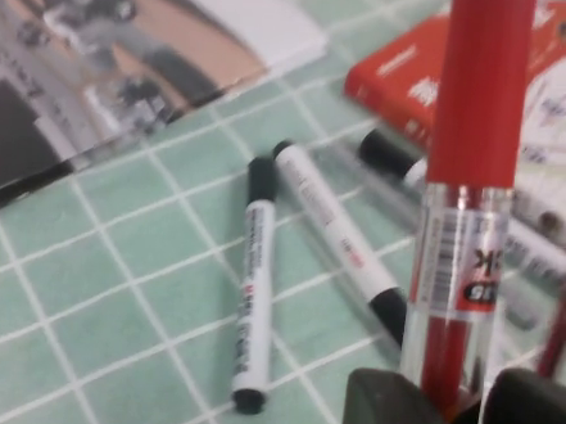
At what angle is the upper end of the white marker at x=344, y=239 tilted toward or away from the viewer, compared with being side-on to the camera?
30° away
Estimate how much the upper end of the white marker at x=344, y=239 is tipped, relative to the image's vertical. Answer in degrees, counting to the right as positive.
-35
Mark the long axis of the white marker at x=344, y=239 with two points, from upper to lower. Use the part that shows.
x=279, y=144 and x=412, y=338
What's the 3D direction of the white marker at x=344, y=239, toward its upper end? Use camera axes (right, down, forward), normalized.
[-0.45, -0.70, 0.56]
